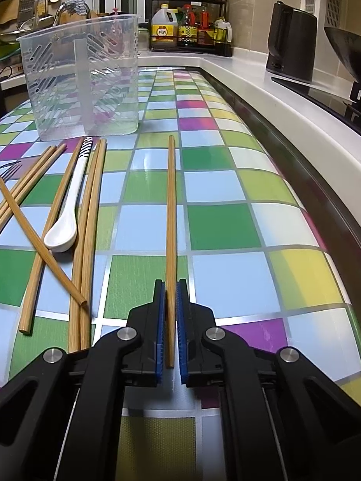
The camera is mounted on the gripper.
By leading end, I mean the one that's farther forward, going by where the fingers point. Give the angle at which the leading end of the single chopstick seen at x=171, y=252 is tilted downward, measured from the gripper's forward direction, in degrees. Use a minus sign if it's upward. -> -31
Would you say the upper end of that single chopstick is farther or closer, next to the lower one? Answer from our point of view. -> farther
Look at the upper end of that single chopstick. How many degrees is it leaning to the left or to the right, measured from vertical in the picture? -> 0 degrees
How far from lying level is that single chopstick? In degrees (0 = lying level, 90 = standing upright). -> 1 degree
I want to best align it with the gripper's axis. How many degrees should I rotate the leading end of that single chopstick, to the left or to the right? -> turn it 1 degree to the left
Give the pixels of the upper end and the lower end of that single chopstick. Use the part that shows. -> x=171, y=135 and x=171, y=367
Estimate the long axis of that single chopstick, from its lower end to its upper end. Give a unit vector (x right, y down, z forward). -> x=-0.02, y=-0.74, z=0.67
